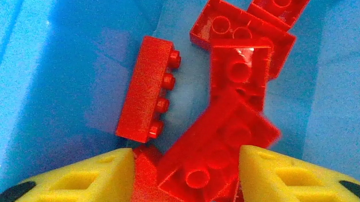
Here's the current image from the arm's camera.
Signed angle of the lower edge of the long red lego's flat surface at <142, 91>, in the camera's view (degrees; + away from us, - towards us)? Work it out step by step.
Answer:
Normal (right, down, forward): (-0.02, -0.04, -1.00)
Result: -5
